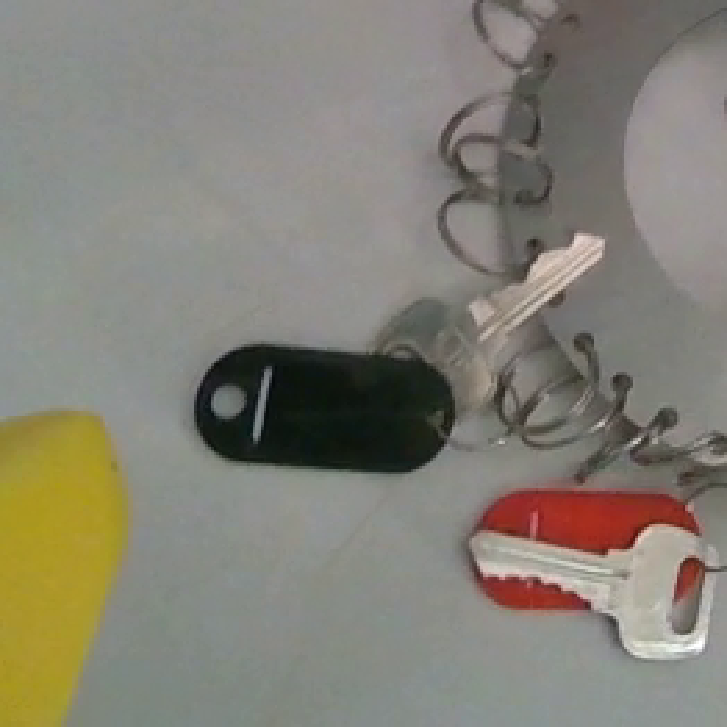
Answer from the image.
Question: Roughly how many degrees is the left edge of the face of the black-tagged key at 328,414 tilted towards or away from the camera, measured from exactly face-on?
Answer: 5 deg towards.

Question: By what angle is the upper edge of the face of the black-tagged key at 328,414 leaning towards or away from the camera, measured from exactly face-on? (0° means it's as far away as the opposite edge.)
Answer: 3 deg away.

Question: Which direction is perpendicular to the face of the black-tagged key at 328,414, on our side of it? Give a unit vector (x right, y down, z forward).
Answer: x=0.11, y=-0.09, z=-0.99

